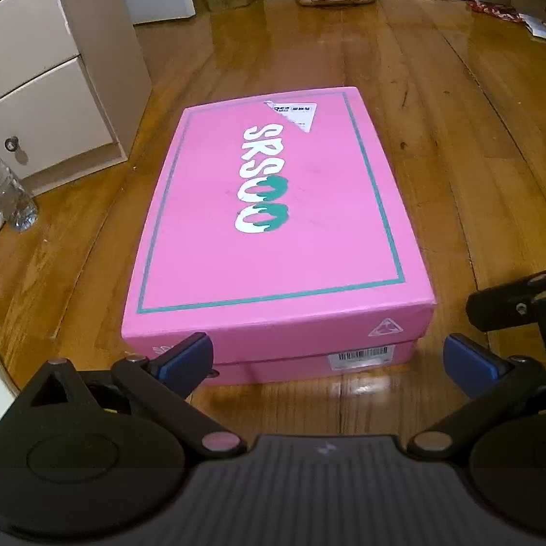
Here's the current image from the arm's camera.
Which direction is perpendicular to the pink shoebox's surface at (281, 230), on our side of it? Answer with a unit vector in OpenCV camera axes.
[-0.18, -0.57, -0.80]

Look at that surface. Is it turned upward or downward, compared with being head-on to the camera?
up

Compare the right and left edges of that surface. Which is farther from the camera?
left

